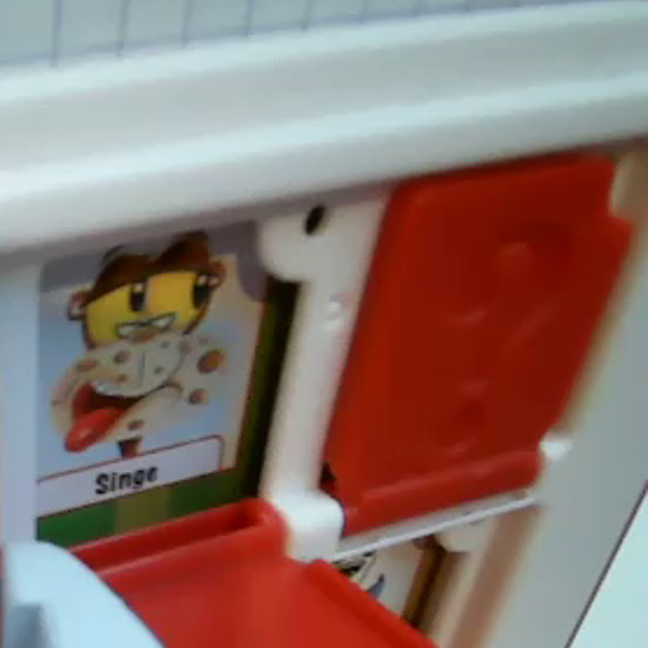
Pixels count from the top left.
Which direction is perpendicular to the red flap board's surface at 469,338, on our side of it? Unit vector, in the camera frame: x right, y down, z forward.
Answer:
(0.62, 0.38, -0.69)
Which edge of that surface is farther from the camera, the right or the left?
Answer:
right
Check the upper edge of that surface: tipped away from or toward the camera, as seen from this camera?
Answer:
toward
